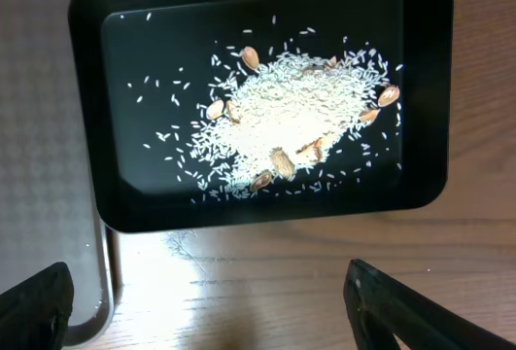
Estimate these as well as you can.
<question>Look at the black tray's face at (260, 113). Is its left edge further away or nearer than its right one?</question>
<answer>nearer</answer>
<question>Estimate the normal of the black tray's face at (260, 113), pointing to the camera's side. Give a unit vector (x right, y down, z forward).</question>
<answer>[0.16, 0.17, -0.97]</answer>
